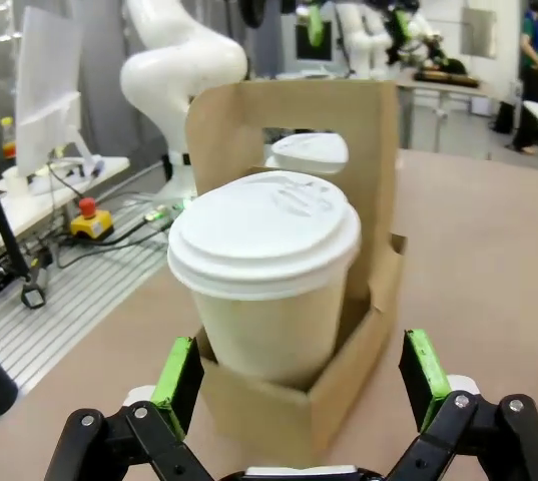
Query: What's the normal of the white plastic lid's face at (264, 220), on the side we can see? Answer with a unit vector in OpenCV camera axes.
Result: x=-0.09, y=-0.79, z=-0.61
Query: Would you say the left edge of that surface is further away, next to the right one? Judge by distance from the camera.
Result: yes
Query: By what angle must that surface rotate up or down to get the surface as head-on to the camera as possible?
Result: turn it 55° down
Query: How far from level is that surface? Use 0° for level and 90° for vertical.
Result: 7°
